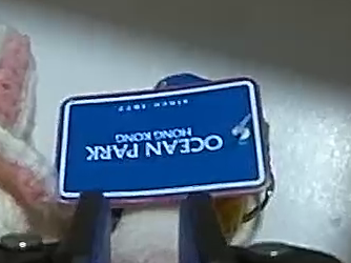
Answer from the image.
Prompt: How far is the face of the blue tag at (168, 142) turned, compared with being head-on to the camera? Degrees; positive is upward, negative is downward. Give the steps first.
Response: Normal (right, down, forward): [-0.11, -0.55, -0.83]
Result: 33

